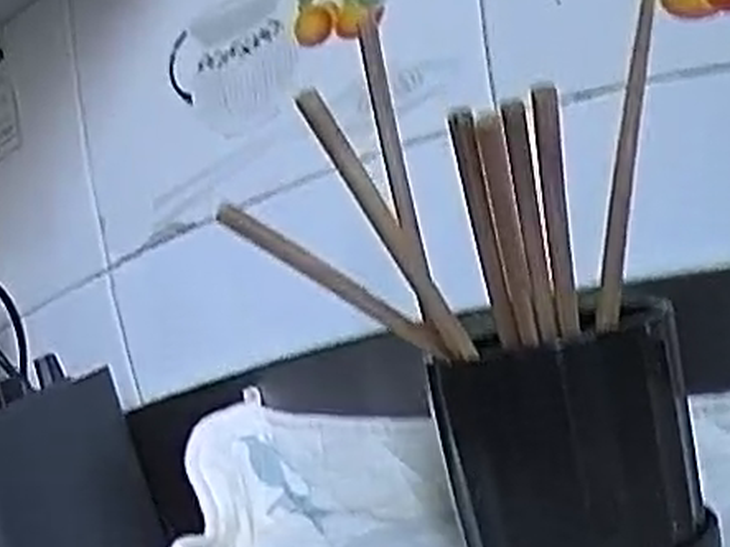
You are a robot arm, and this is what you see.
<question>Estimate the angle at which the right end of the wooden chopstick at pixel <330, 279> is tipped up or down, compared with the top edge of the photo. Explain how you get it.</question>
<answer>Ends: right <443, 353>; left <217, 207>
Result: 33° down.</answer>
